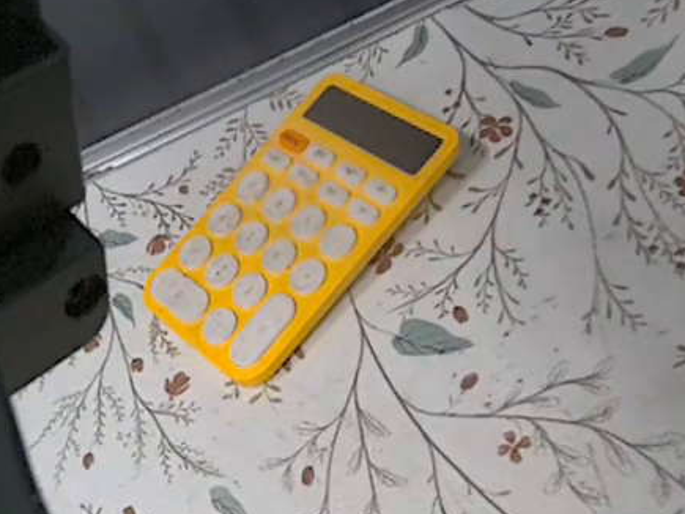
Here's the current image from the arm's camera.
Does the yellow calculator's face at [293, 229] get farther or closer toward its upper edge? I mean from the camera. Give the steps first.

Normal (right, down, forward): (-0.33, -0.56, -0.76)
Result: farther

